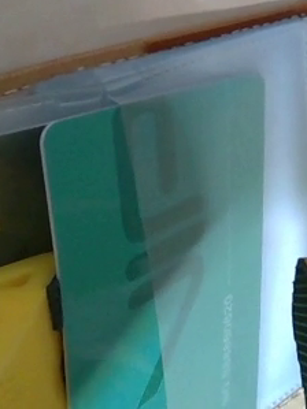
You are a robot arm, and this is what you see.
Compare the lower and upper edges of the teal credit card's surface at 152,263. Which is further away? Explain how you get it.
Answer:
Normal (right, down, forward): x=0.66, y=0.27, z=-0.70
Result: Lower
